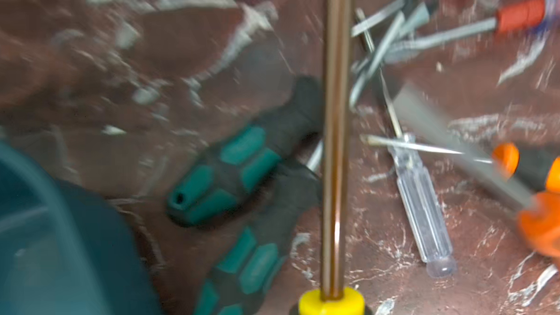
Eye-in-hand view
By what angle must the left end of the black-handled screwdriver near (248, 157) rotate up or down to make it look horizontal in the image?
turn it 39 degrees up
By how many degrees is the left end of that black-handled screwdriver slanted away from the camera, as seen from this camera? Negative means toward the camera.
-5
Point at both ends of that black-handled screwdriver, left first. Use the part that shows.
(172, 219) and (325, 94)
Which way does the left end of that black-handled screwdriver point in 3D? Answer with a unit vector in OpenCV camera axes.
[-0.79, 0.59, -0.15]
